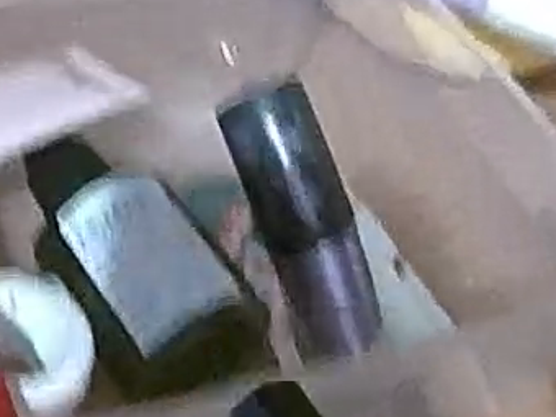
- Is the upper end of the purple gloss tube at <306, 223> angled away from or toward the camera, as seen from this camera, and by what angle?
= 3° toward the camera.
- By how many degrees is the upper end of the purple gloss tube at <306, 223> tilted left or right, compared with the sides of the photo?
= 18° left.
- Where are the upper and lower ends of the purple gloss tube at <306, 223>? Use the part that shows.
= <259, 90> and <349, 358>
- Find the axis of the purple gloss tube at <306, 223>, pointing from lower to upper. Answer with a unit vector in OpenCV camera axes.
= x=-0.33, y=-0.94, z=-0.03
